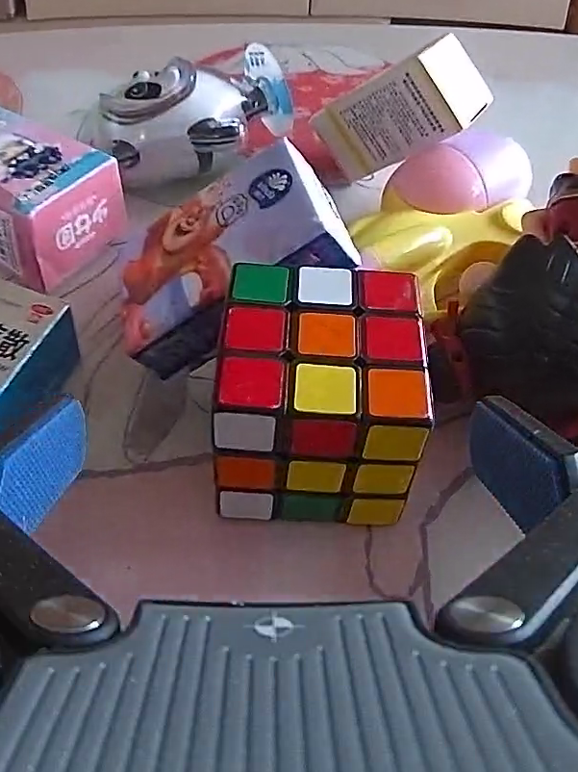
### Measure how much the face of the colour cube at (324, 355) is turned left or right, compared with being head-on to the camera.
6 degrees right

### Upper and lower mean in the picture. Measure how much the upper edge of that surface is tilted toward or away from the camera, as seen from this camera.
39 degrees away

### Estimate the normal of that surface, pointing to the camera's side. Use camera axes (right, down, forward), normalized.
[0.05, -0.60, -0.80]

